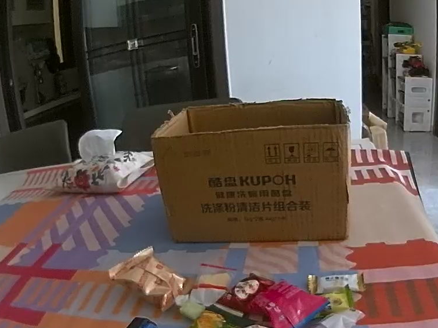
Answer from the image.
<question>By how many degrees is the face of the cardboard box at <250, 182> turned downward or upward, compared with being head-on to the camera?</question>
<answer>26 deg down.</answer>
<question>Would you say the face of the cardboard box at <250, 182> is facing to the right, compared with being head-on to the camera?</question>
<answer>No.</answer>
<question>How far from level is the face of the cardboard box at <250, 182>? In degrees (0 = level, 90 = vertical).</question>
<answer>87 deg.</answer>
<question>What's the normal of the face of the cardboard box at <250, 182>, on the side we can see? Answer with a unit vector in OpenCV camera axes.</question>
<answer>[-0.23, 0.39, -0.89]</answer>
